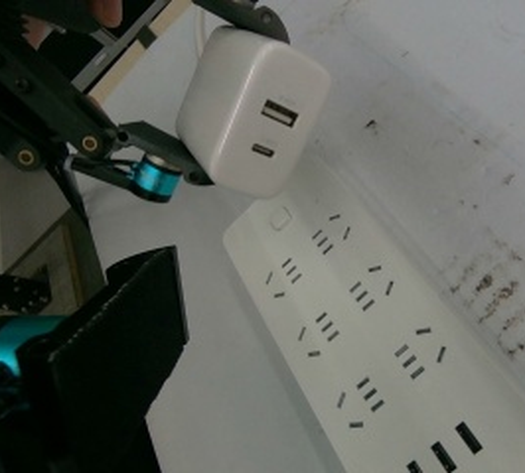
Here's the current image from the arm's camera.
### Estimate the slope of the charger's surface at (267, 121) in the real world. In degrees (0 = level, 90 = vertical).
69 degrees

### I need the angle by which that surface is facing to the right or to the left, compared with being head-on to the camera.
14 degrees right

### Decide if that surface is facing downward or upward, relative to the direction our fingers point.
down

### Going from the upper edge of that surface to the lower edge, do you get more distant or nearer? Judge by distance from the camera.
more distant

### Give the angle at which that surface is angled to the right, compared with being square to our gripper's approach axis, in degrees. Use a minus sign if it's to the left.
22

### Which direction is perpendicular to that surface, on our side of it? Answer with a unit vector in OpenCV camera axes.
[0.23, 0.44, -0.87]

